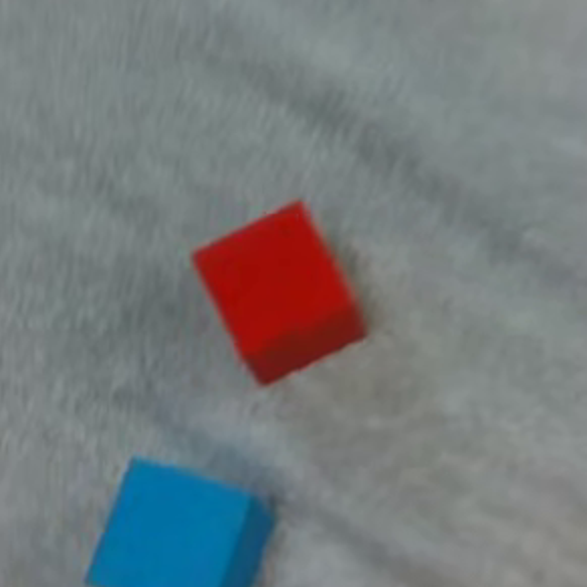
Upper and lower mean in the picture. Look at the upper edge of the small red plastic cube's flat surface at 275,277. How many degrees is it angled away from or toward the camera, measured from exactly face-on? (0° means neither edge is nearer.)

18 deg away from the camera

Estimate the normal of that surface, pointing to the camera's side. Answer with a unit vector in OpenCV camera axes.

(-0.08, -0.29, -0.95)

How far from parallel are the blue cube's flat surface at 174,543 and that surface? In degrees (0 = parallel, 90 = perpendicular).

5 deg

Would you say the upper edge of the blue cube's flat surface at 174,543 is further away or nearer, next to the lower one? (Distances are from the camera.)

Further away

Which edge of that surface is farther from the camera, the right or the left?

The left edge

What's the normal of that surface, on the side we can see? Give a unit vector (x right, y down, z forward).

(-0.10, -0.37, -0.92)

